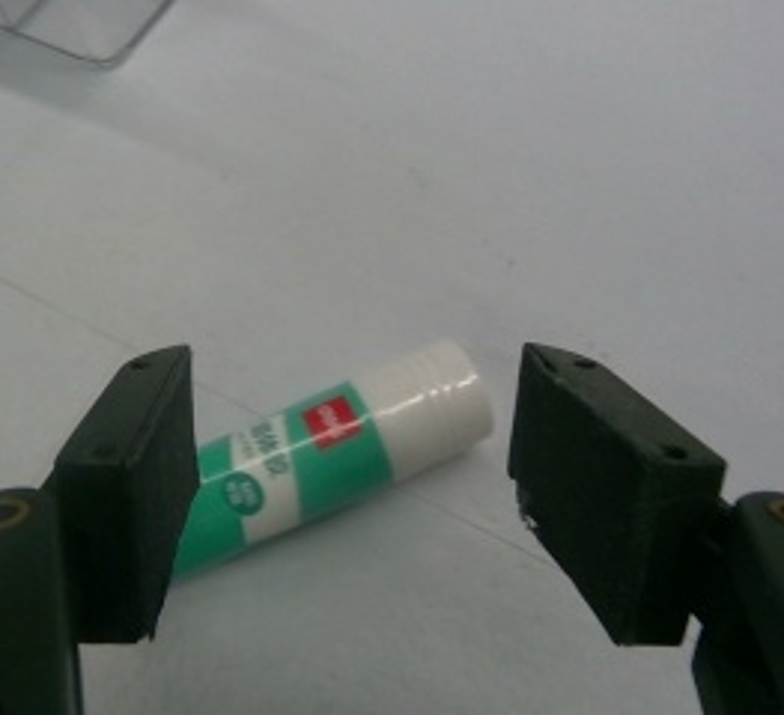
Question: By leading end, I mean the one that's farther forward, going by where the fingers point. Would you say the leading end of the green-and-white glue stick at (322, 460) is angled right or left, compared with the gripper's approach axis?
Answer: Right

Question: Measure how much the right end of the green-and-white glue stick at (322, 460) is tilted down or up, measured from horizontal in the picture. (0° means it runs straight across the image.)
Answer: 26 degrees up

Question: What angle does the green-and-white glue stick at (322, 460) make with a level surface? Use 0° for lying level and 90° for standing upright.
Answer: 2 degrees

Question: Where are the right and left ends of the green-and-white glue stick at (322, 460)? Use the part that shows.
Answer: (481, 382) and (160, 538)

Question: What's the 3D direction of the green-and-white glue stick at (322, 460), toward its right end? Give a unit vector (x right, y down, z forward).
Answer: x=0.87, y=-0.41, z=0.27

